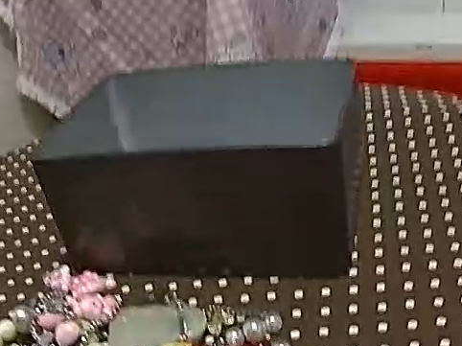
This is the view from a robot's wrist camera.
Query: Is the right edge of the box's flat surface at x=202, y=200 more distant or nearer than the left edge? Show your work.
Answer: Normal (right, down, forward): x=-0.24, y=0.52, z=-0.82
Result: nearer
